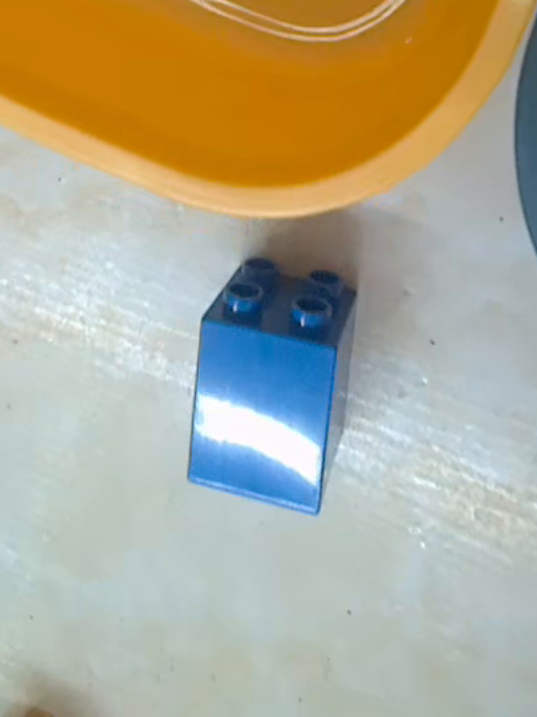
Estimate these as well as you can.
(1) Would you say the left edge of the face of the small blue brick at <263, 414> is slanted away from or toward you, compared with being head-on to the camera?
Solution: away from me
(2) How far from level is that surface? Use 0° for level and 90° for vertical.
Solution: 1°
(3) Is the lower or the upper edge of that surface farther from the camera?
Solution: the lower edge
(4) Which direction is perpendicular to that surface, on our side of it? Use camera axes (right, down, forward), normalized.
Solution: (-0.24, 0.42, -0.88)
